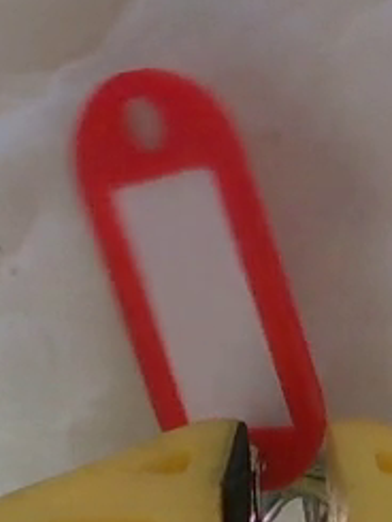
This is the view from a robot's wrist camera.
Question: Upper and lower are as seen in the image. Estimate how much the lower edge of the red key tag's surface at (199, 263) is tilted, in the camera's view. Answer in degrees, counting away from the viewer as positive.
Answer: 15

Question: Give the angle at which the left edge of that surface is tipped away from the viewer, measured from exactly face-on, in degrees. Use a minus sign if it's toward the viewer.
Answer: 3

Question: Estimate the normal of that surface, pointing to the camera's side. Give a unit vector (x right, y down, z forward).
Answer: (-0.06, 0.25, -0.97)

